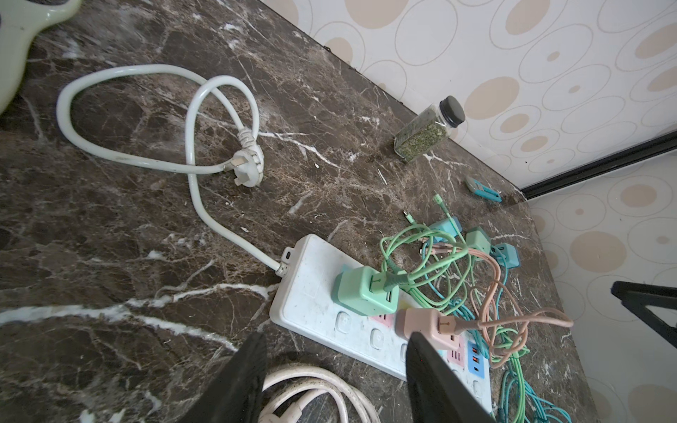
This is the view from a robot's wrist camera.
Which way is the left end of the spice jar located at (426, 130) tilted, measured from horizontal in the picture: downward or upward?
Down.
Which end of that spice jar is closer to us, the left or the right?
Right.
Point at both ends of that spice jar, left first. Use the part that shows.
(396, 153) and (460, 105)
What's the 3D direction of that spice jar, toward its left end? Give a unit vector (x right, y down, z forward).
[-0.58, 0.36, 0.73]
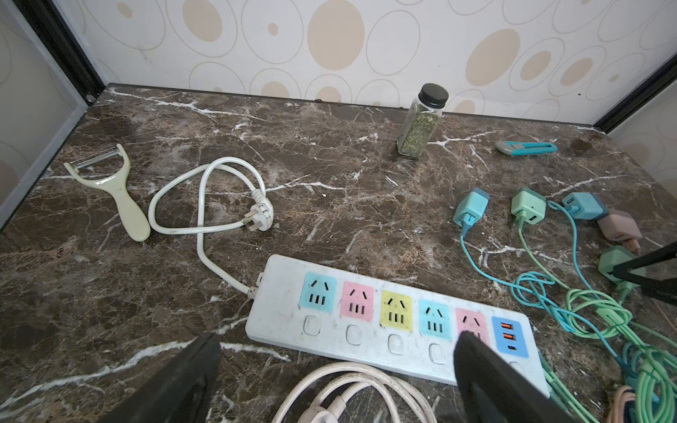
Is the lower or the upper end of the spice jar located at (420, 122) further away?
Lower.
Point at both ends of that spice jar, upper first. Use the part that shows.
(436, 84) and (406, 156)
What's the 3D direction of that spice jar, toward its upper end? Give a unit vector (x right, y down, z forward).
[0.13, -0.61, -0.78]
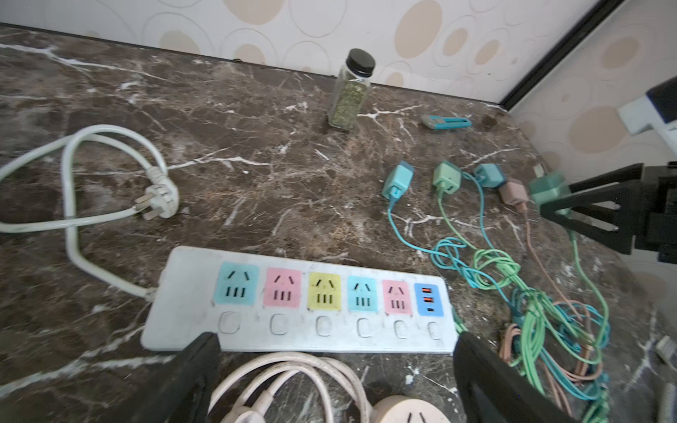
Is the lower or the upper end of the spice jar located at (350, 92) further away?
Lower.
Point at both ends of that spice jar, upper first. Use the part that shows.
(364, 50) and (338, 128)
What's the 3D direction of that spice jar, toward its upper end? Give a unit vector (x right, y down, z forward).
[0.29, -0.55, -0.79]
